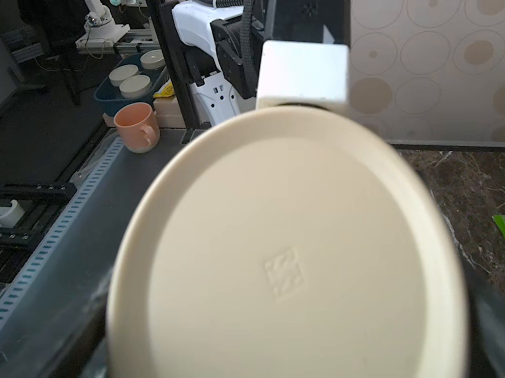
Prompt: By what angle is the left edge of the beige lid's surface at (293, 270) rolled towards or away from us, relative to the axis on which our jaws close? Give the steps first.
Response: Normal (right, down, forward): x=-0.15, y=-0.33, z=-0.93
Line between the fingertips: x=0.99, y=0.02, z=-0.10
Result: Away from us by 4 degrees

